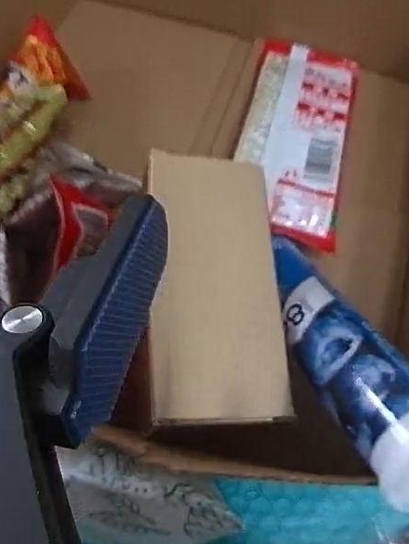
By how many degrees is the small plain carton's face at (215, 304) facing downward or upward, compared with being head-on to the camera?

20 degrees upward.

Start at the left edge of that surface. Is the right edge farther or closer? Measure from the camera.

Farther.

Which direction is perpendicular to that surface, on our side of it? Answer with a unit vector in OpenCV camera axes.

(0.18, -0.39, -0.90)

